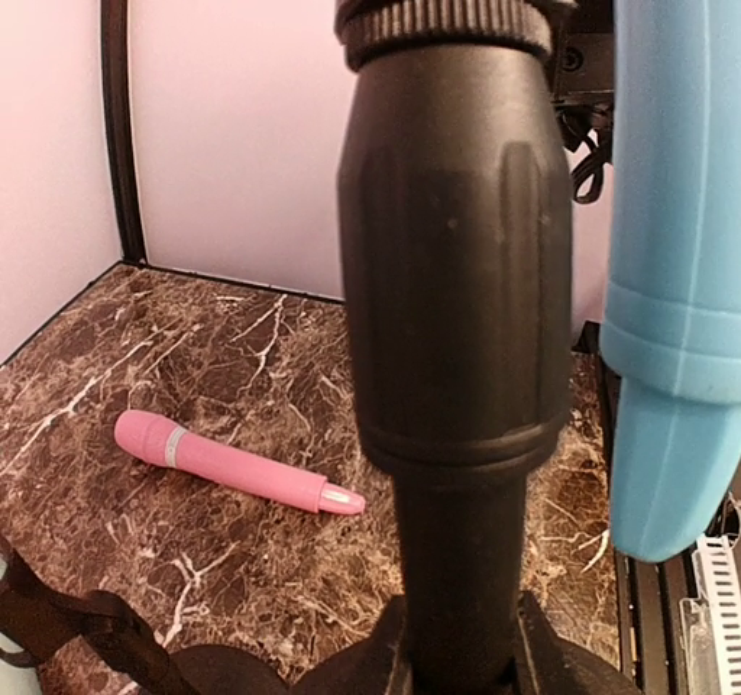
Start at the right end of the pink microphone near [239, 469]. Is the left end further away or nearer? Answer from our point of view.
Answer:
Further away.
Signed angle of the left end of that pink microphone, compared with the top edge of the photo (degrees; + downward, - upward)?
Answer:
-19
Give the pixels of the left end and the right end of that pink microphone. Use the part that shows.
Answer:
[116, 423] and [364, 508]
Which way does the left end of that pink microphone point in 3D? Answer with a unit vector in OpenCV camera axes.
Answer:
(-0.96, -0.26, 0.12)
